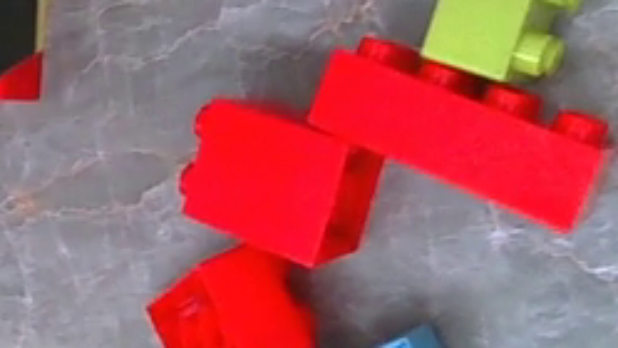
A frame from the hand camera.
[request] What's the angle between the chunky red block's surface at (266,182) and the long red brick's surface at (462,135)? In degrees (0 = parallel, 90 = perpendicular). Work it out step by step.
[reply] Normal (right, down, forward): (-0.39, 0.05, -0.92)
Other normal: (-0.38, 0.04, -0.92)
Result: 1 deg
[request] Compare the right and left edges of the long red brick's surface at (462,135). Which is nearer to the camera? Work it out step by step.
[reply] Normal (right, down, forward): (-0.38, 0.04, -0.92)
Result: right
